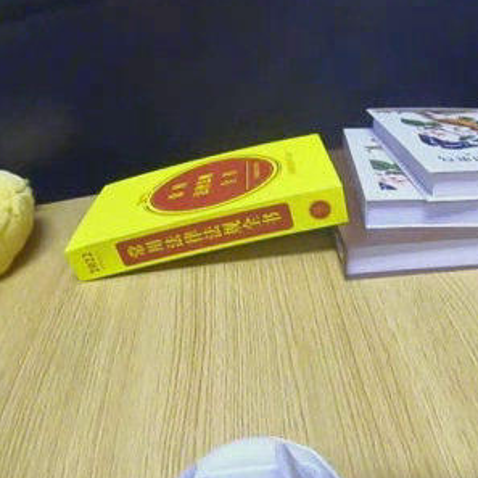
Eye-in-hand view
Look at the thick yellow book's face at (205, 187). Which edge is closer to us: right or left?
Right
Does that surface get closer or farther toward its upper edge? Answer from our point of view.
Farther
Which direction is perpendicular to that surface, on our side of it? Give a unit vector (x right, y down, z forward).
[-0.27, -0.84, -0.47]
